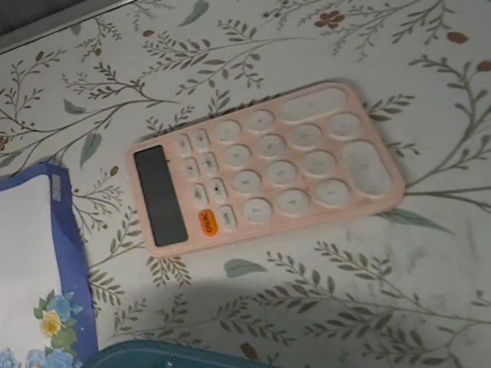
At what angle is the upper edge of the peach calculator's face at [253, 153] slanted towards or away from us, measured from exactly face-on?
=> Away by 29°
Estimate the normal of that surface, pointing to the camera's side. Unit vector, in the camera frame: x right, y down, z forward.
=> x=-0.16, y=-0.45, z=-0.88
